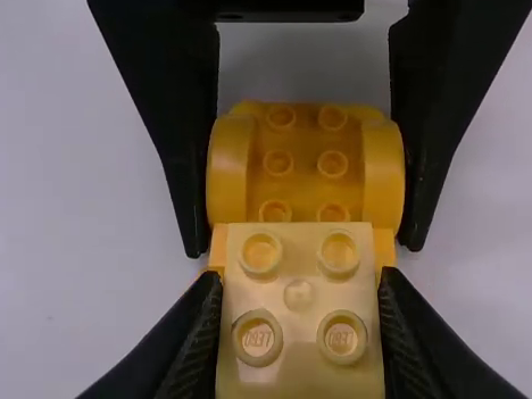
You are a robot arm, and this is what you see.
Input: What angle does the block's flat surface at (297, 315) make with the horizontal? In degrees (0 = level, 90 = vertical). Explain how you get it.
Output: Normal (right, down, forward): x=-0.05, y=-0.38, z=-0.93
Up: x=-0.06, y=-0.36, z=-0.93
Result: 1°.
